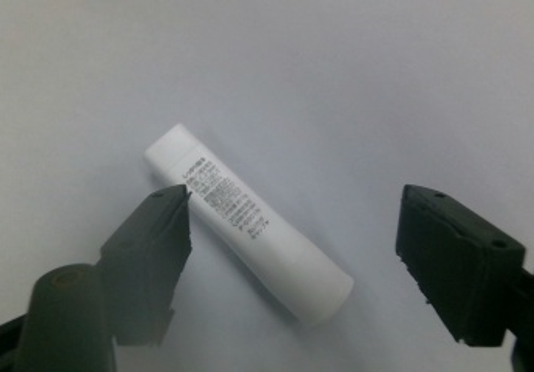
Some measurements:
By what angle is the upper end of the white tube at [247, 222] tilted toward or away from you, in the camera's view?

away by 4°

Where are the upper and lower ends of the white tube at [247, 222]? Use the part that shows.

[164, 133] and [334, 314]

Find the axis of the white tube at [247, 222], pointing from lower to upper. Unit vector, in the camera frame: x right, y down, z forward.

(-0.69, -0.72, 0.11)

